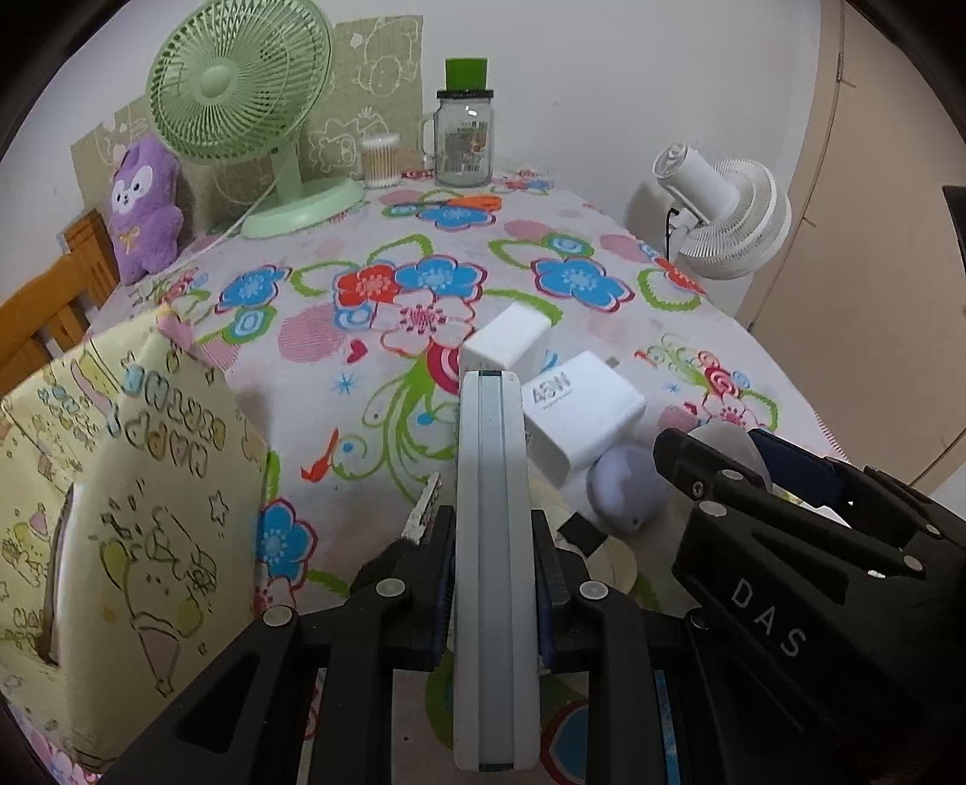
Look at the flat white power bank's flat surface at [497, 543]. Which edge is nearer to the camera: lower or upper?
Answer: Lower
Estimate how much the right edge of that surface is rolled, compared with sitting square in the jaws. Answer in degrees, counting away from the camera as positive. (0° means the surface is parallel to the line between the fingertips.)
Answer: -3
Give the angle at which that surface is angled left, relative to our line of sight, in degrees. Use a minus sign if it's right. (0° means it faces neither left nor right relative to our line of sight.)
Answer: 0
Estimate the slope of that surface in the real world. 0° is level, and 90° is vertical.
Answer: 4°
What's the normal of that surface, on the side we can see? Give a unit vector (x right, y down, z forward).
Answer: x=-0.04, y=-0.69, z=-0.72
